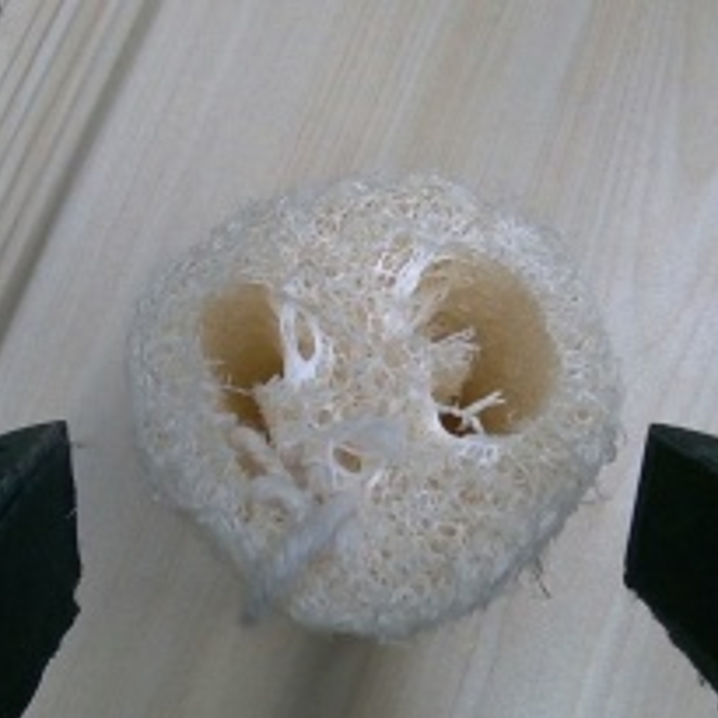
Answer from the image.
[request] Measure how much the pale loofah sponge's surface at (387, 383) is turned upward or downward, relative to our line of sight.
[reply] up by 25°
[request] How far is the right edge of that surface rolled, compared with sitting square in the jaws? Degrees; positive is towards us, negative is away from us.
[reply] 1
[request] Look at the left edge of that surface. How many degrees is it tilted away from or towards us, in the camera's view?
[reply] towards by 7°
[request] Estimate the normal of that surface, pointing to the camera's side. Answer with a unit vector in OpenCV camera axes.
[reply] [0.07, -0.45, -0.89]
